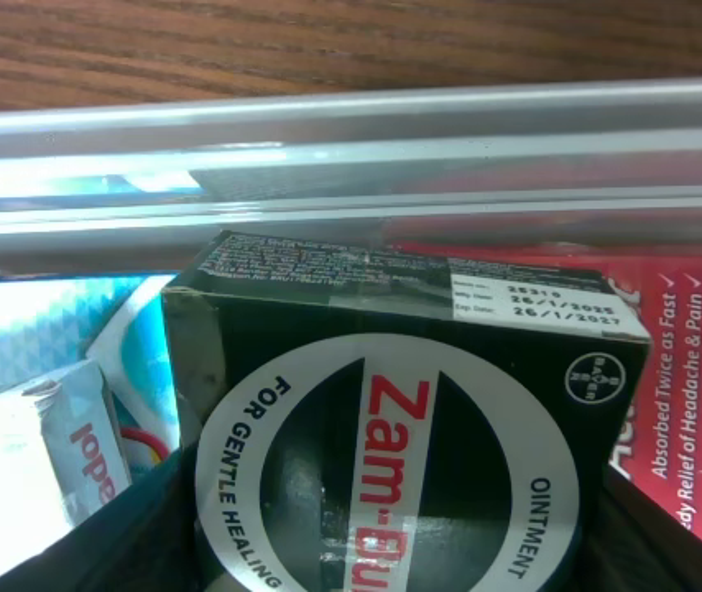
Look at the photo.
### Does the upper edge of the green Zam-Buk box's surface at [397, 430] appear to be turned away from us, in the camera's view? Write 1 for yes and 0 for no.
0

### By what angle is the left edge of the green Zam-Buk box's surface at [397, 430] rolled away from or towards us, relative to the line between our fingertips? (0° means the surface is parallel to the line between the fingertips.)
away from us by 2°

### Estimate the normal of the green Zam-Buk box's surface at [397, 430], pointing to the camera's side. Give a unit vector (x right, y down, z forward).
(-0.11, 0.27, -0.96)

